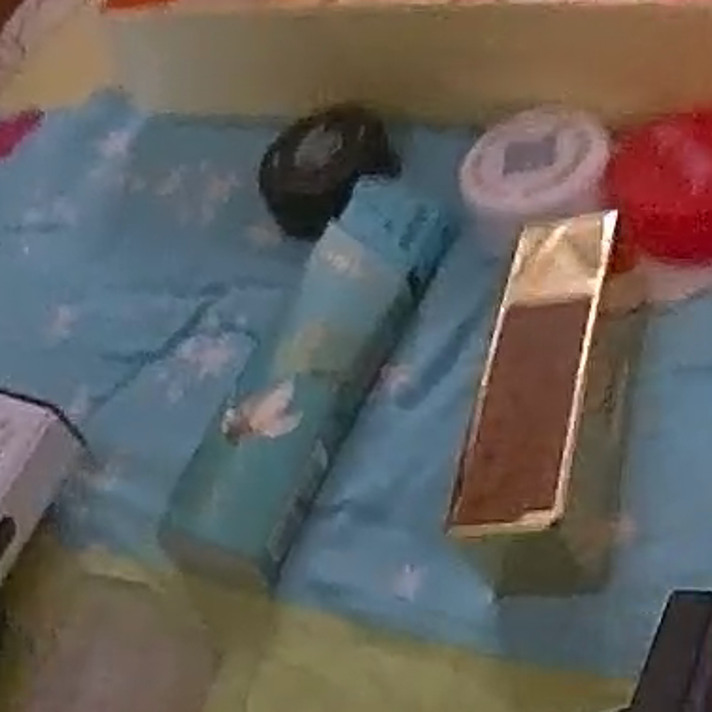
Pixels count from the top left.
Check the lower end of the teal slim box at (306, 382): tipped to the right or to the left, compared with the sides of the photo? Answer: left
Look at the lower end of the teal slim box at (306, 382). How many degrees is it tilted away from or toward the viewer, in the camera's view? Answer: 27° toward
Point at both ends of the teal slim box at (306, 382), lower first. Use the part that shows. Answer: (207, 581) and (417, 188)
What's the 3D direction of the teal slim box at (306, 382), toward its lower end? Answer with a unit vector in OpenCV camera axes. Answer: (-0.43, 0.77, -0.47)
